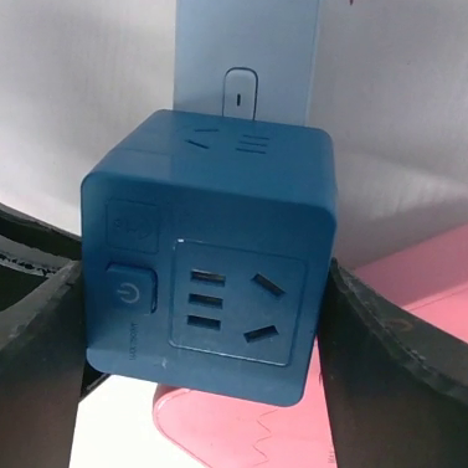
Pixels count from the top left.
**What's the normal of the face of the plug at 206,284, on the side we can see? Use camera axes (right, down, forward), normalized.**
x=-0.14, y=0.37, z=-0.92

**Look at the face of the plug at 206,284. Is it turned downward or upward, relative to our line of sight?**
downward

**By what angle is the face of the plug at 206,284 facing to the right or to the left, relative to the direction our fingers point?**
13° to the left

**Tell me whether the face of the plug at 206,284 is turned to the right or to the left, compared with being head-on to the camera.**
to the left

